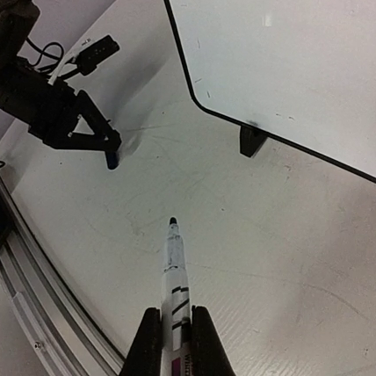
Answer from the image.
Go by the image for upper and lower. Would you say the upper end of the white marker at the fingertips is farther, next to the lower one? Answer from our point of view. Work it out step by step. Ends: upper 174,218; lower 177,375
Axis, lower to upper (right, down, forward): x=-0.04, y=-0.53, z=0.85
Result: Yes
